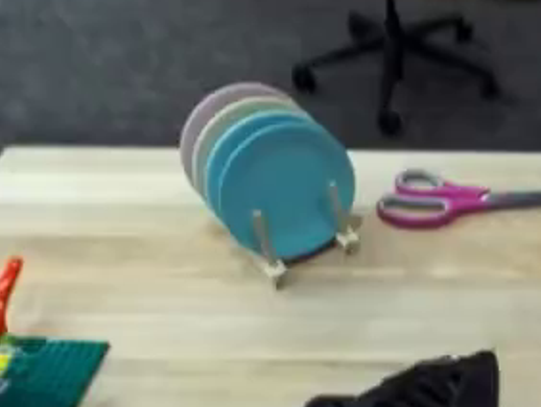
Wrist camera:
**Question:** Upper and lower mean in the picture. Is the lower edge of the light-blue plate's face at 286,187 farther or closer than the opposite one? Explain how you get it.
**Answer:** Normal (right, down, forward): x=0.37, y=0.35, z=-0.86
Result: Farther.

